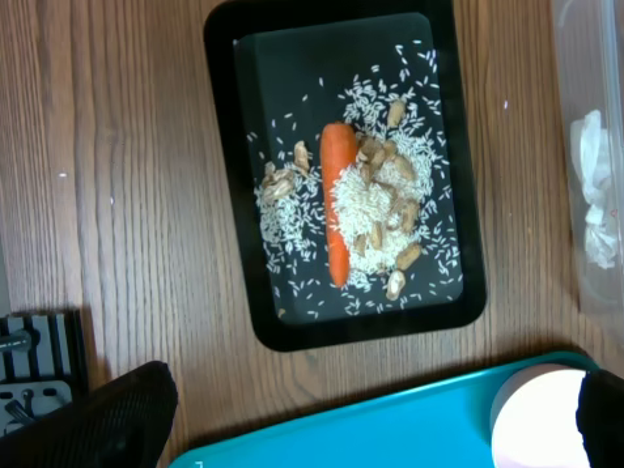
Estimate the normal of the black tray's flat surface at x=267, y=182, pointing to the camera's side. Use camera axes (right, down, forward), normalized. (-0.13, 0.09, -0.99)
